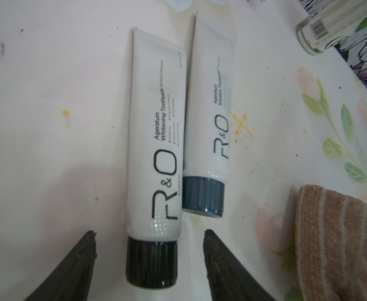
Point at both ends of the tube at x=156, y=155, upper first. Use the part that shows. x=160, y=29 and x=150, y=288
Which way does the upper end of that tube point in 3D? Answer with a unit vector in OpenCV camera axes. x=-0.01, y=-0.95, z=0.31
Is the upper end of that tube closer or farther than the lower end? farther
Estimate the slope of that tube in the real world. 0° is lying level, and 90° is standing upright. 6°
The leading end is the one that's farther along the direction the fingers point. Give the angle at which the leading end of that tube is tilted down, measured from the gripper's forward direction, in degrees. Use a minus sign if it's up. -44
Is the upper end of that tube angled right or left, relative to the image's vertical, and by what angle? 2° right
